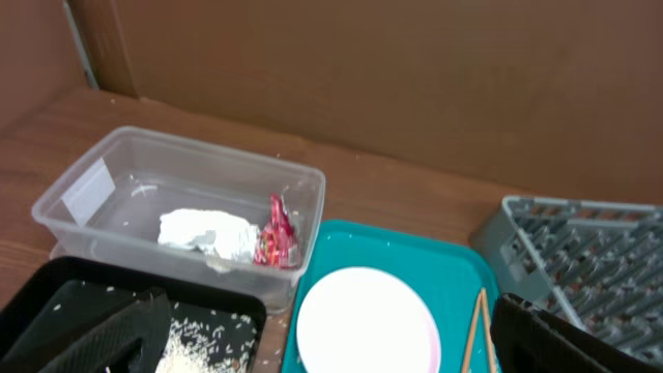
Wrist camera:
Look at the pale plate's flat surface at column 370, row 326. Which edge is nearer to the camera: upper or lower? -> Lower
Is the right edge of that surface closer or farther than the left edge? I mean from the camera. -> Farther
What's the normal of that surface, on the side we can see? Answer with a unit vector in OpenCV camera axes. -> x=0.17, y=-0.69, z=-0.70
